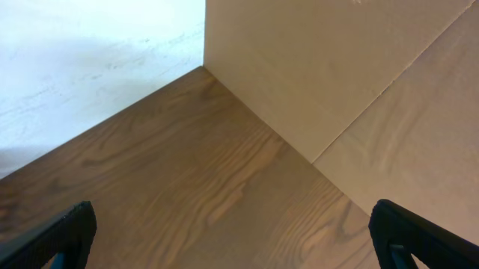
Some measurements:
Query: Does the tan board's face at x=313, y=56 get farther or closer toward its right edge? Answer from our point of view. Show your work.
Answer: Normal (right, down, forward): (-0.71, 0.55, -0.43)
Result: closer
